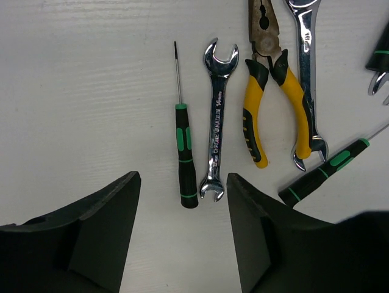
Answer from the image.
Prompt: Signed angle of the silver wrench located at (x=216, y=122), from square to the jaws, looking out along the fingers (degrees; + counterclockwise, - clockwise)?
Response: -1

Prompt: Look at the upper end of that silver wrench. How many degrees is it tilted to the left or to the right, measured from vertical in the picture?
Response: to the right by 4 degrees

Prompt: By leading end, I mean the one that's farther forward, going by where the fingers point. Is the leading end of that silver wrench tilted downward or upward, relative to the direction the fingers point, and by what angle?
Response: upward by 62 degrees

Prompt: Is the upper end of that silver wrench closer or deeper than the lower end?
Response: closer

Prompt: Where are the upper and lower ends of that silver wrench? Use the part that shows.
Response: (x=221, y=38) and (x=211, y=201)

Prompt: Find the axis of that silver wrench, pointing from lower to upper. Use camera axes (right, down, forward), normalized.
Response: x=0.03, y=-0.93, z=-0.36

